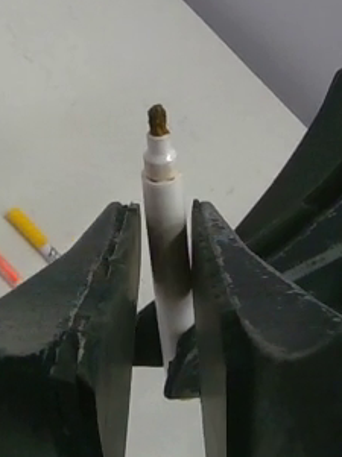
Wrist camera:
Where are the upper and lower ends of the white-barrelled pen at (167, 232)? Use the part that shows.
(156, 105) and (178, 367)

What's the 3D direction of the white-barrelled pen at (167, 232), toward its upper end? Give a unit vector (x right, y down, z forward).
x=-0.07, y=-0.83, z=-0.55

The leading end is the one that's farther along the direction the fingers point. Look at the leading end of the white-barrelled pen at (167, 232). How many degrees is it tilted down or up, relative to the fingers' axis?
65 deg up

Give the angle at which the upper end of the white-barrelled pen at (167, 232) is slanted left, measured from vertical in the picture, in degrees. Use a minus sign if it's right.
5

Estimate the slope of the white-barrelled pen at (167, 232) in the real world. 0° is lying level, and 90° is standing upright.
49 deg

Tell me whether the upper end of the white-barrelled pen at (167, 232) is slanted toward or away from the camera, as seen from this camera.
toward

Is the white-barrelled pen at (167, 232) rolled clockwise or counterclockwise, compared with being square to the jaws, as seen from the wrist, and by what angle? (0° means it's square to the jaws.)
5 deg counterclockwise

